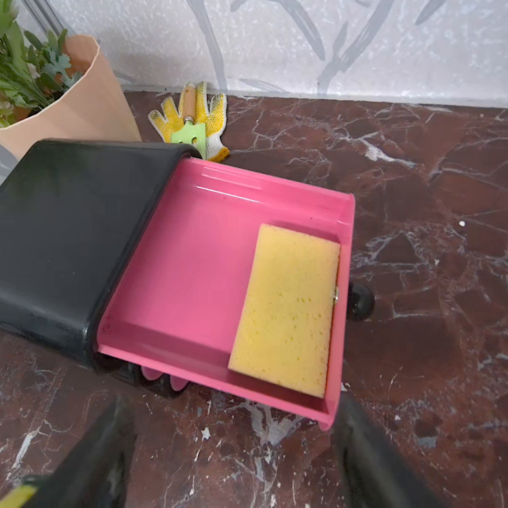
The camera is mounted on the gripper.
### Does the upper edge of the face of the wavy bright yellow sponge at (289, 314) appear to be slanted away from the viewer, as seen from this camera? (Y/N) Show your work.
Normal (right, down, forward): [0.08, -0.40, -0.91]
Result: Y

